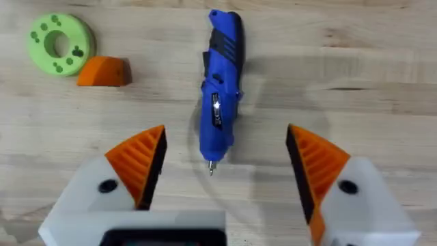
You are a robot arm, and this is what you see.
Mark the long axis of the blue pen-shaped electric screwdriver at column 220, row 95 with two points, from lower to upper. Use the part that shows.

column 210, row 174 and column 231, row 11

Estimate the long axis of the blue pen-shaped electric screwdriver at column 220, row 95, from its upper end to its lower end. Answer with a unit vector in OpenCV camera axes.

x=-0.13, y=0.99, z=0.10

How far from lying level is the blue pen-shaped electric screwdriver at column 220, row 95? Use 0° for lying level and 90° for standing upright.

3 degrees

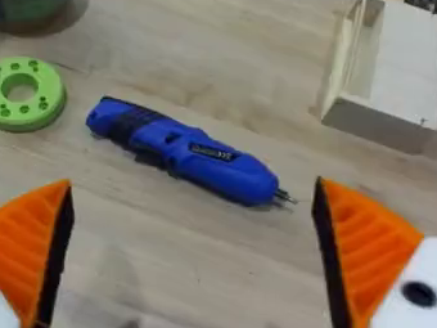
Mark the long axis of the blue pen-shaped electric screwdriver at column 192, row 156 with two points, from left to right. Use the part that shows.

column 91, row 109 and column 294, row 204

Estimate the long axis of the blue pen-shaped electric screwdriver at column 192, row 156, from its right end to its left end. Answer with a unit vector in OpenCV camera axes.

x=-0.90, y=-0.42, z=0.08

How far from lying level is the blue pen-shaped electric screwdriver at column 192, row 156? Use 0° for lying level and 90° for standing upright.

2 degrees

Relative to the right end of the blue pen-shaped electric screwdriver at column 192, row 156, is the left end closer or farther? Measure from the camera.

farther

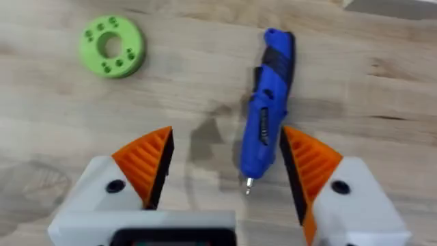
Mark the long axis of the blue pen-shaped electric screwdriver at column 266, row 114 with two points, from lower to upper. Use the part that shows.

column 247, row 194 and column 285, row 30

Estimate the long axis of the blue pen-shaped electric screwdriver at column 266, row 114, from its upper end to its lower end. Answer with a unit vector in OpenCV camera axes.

x=-0.23, y=0.97, z=-0.02

